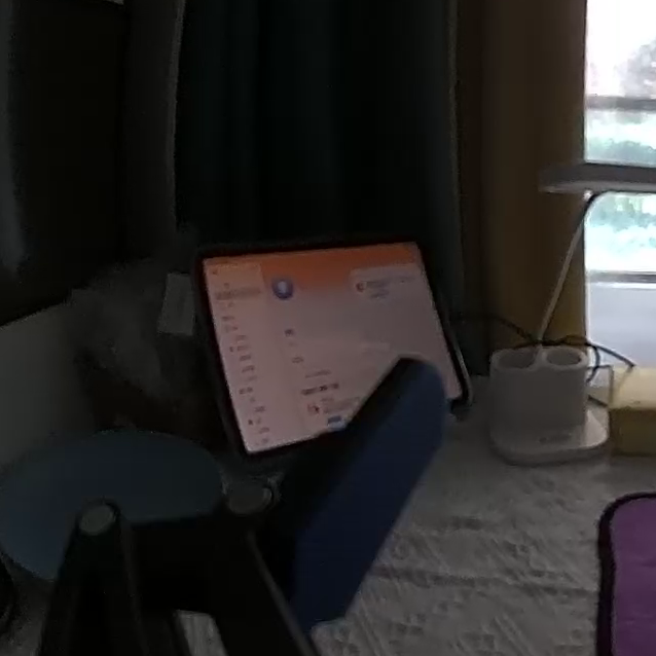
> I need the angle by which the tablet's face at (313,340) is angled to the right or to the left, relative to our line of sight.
right by 20°
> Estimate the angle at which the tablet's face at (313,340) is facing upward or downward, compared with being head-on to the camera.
up by 12°
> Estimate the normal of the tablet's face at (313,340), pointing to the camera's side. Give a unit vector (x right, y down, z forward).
x=0.36, y=-0.21, z=-0.91
